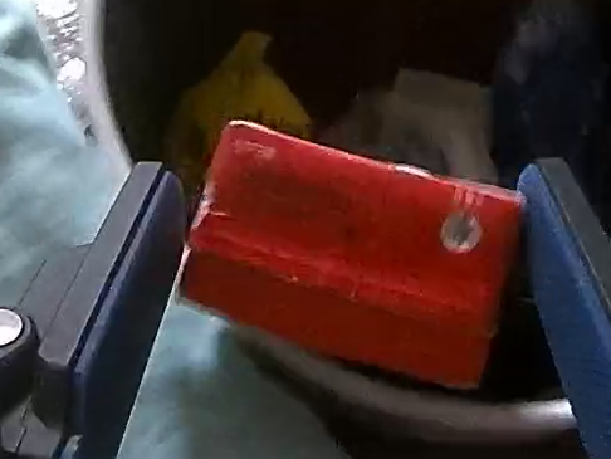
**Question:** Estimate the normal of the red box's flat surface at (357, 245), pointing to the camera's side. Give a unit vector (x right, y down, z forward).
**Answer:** x=-0.12, y=0.01, z=-0.99

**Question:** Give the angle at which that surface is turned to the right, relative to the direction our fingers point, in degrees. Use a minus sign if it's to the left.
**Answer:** -5

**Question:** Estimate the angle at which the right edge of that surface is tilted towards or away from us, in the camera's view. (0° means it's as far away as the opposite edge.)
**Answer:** Towards by 3°.

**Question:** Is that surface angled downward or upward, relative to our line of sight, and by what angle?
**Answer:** Down by 2°.

